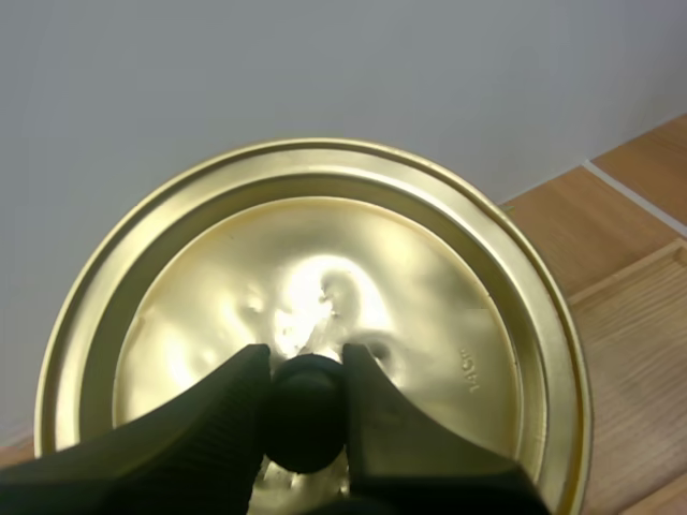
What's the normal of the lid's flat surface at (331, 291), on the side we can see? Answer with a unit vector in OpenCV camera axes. x=-0.03, y=-0.15, z=-0.99
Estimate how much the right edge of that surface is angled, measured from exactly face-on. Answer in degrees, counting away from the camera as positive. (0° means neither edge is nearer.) -3
